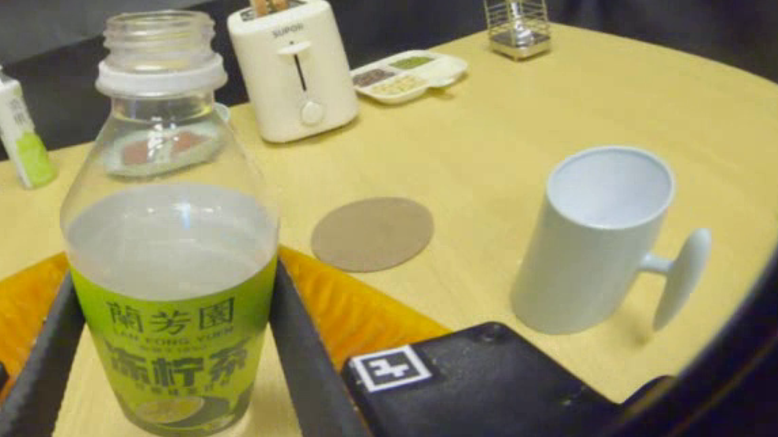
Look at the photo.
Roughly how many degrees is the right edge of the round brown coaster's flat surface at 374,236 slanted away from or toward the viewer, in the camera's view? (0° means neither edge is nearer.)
8 degrees toward
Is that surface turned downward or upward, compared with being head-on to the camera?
up
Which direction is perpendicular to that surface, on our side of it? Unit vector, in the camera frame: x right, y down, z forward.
(-0.08, -0.77, -0.63)
